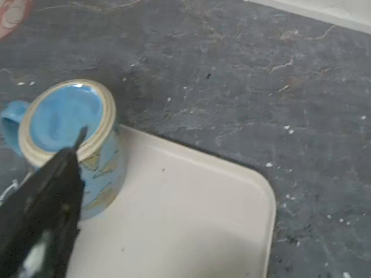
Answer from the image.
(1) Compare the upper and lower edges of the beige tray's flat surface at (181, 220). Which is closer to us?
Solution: Lower.
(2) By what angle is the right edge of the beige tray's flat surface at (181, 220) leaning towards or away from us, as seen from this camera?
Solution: Towards by 3 degrees.
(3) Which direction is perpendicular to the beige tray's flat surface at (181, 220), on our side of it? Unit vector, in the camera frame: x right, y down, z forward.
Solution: (-0.03, -0.48, -0.88)
